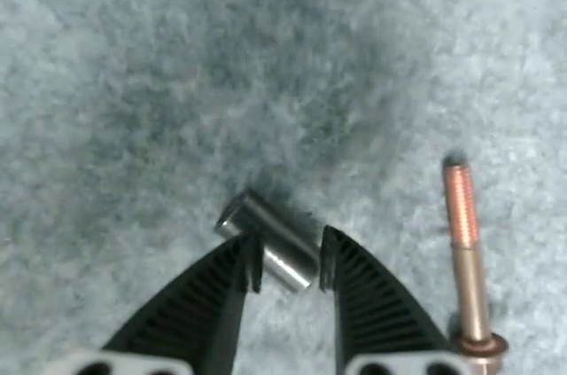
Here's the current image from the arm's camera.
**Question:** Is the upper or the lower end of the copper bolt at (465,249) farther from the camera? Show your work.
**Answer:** Ends: upper (454,154); lower (478,355)
Axis, lower to upper (right, down, forward): (-0.17, -0.97, -0.17)
Result: lower

